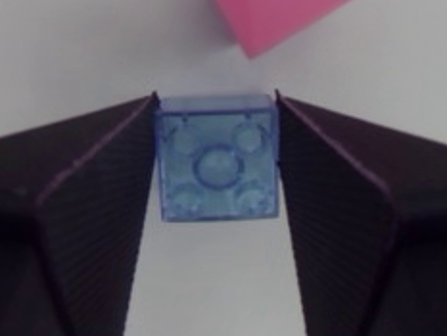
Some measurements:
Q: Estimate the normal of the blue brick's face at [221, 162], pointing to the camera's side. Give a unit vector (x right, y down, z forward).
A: (0.03, 0.36, -0.93)
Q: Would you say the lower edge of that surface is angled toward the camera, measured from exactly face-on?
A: No.
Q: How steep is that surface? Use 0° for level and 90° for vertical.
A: 3 degrees.
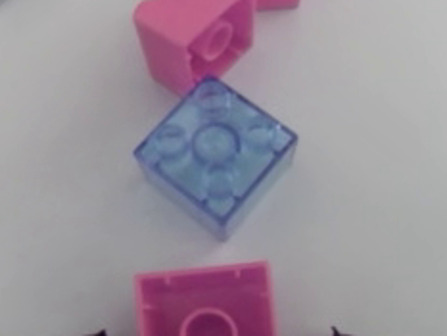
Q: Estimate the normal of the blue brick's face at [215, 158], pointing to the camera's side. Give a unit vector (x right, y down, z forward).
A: (-0.02, -0.35, -0.94)
